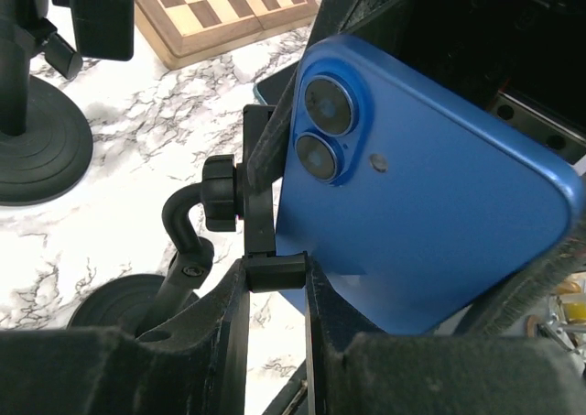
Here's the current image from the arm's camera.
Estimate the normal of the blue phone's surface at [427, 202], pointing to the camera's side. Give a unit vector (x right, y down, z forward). [-0.64, 0.57, -0.52]
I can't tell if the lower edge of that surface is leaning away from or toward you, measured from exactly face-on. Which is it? away from me
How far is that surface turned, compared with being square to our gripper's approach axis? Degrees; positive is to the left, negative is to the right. 39
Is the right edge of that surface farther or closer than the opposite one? closer
